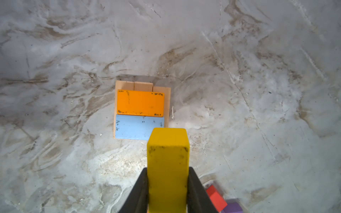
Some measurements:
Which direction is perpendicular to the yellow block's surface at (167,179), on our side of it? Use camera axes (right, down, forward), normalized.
[0.02, 0.14, -0.99]
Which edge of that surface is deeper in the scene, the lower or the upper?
The lower edge
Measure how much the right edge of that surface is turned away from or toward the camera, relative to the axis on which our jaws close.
Toward the camera by 1 degree
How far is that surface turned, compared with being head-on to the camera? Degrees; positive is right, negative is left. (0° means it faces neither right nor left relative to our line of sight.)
0
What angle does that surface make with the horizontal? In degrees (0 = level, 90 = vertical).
5 degrees
